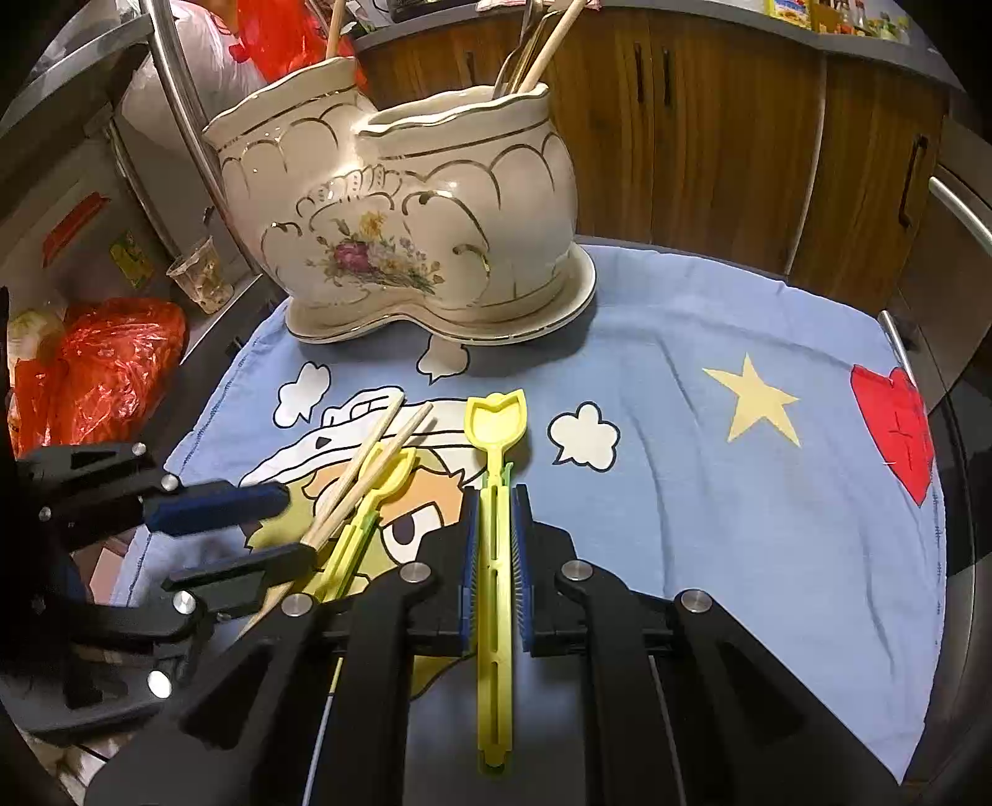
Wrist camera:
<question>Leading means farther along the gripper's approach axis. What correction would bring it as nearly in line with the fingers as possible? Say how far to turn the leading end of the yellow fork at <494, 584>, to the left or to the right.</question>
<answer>0°</answer>
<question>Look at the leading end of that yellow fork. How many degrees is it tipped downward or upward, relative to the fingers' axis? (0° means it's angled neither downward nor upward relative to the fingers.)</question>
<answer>35° upward</answer>
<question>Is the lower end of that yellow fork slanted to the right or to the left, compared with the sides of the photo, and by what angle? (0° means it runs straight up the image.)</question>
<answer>0°</answer>
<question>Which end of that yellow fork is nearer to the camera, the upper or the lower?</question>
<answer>the lower end</answer>
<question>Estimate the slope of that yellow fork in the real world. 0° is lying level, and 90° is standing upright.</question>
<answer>4°</answer>
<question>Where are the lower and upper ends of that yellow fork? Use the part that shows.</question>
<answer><494, 772> and <494, 390></answer>
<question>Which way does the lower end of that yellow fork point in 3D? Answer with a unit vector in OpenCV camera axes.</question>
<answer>(0.01, 0.76, -0.65)</answer>
